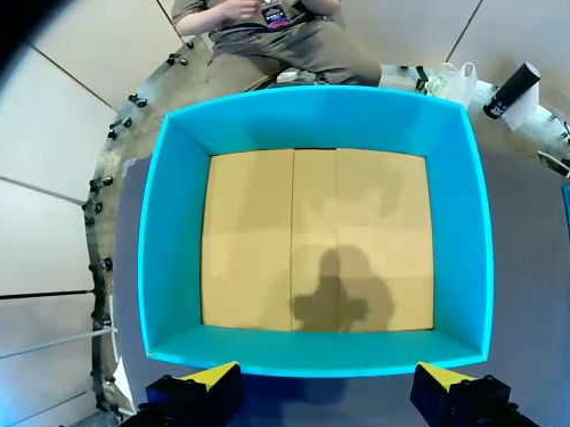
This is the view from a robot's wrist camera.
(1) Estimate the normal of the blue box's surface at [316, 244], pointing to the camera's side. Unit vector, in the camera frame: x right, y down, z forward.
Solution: [-0.17, -0.25, -0.95]
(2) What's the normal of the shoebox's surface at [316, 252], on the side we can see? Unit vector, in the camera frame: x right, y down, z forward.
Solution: [-0.18, -0.25, -0.95]
